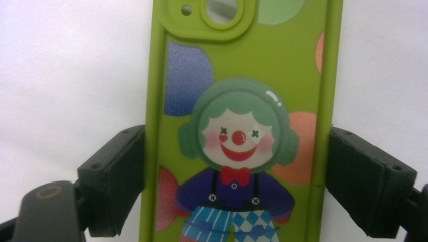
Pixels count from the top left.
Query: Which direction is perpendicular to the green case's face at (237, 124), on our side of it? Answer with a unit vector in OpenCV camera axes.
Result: x=-0.03, y=0.06, z=-1.00
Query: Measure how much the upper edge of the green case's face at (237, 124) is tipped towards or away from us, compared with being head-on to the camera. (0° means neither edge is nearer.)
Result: 4° towards
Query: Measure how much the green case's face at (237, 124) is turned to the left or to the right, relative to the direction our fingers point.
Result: 2° left
